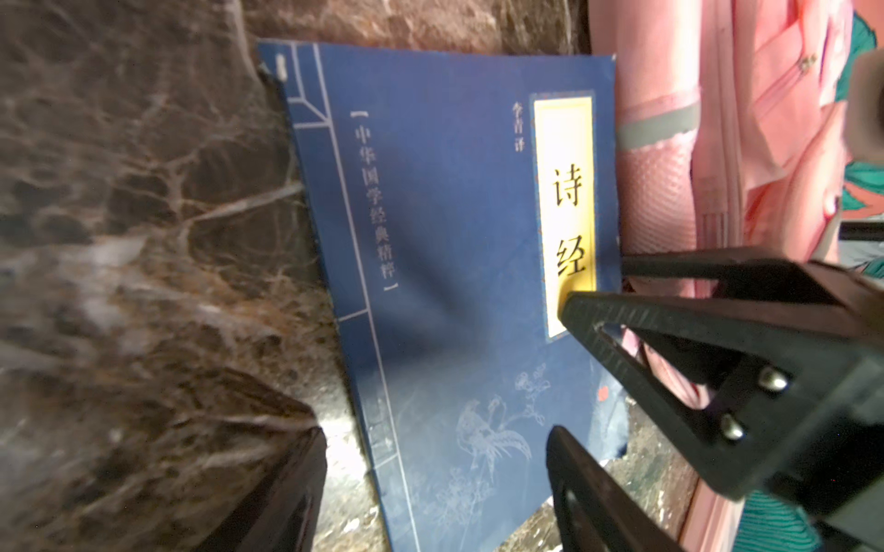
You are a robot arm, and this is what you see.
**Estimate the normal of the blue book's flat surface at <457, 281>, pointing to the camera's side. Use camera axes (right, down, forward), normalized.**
x=0.49, y=0.18, z=-0.86

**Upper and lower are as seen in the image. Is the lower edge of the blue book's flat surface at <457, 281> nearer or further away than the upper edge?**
Further away.

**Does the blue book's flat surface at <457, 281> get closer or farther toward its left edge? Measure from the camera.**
Closer.

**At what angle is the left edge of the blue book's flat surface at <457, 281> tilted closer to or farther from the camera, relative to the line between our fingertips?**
Closer by 27°.

